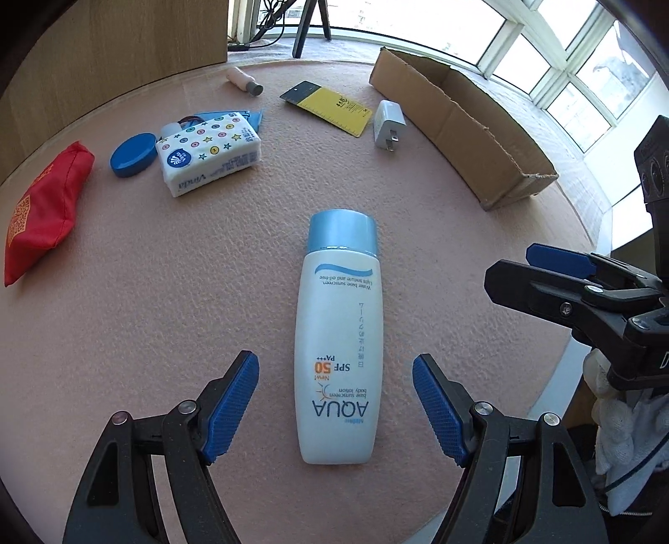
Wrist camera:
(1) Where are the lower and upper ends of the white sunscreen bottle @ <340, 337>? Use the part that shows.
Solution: <334, 464> and <344, 209>
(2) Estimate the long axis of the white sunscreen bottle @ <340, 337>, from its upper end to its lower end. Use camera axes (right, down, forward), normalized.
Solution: x=-0.04, y=0.92, z=-0.40
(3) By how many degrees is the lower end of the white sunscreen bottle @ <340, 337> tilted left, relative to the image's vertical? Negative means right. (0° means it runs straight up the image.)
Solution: 2
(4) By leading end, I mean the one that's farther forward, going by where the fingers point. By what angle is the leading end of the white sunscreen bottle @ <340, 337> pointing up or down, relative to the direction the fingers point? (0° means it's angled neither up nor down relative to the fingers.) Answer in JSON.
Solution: {"direction": "up", "degrees": 54}
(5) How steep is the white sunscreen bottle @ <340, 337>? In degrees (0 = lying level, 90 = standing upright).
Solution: 2°.
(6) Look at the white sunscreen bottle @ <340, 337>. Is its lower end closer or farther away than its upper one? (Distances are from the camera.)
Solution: Closer.
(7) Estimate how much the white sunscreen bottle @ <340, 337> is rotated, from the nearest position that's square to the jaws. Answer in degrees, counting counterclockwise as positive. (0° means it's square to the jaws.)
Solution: -3
